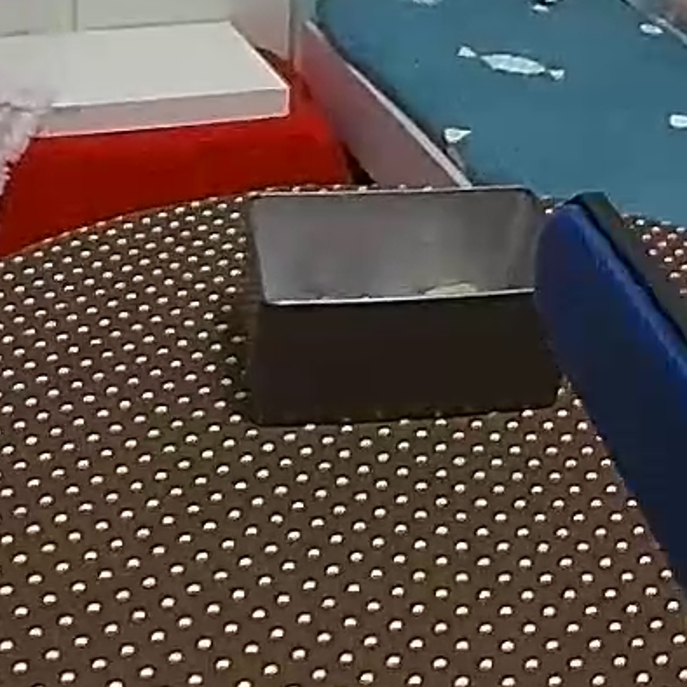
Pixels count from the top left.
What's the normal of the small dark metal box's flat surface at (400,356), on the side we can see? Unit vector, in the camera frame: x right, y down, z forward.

x=0.13, y=0.59, z=-0.79

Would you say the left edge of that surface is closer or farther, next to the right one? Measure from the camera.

closer

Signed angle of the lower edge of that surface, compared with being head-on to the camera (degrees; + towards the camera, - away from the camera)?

-38

